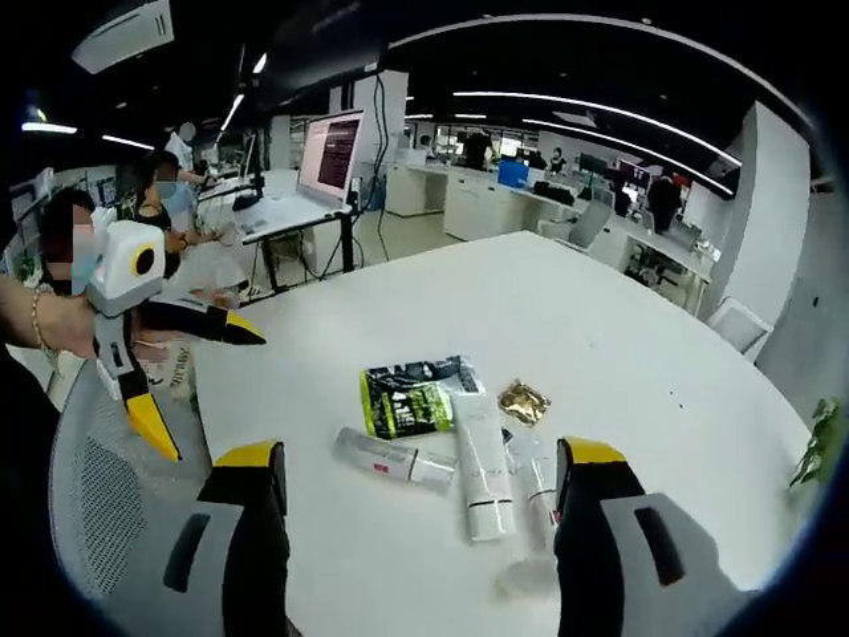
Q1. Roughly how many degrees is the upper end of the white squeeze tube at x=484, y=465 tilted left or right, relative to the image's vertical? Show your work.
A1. Ends: upper x=472, y=391; lower x=492, y=539
Result: 8 deg left

